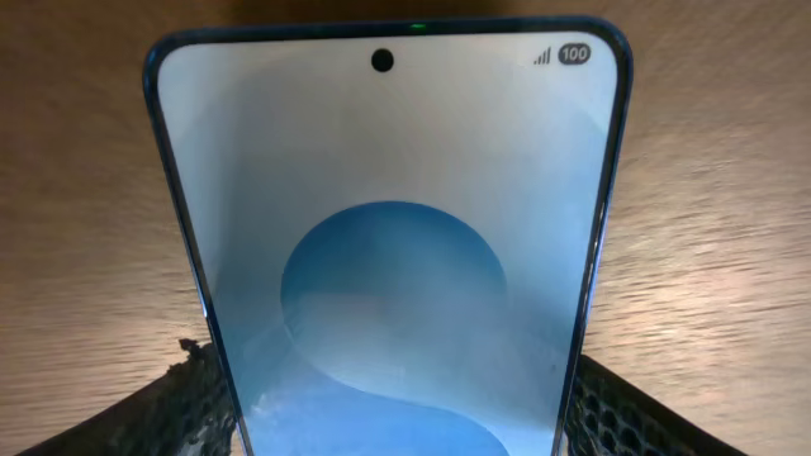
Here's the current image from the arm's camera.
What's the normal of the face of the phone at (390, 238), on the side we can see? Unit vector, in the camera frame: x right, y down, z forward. [-0.01, 0.46, -0.89]
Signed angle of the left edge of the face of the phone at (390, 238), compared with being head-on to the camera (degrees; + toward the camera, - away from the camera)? -3
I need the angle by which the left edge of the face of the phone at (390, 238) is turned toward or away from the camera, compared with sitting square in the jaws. 0 deg.
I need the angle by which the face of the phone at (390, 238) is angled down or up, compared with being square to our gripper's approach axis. Down by 2 deg.
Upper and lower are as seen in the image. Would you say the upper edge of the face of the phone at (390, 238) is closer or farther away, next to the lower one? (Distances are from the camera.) Closer.
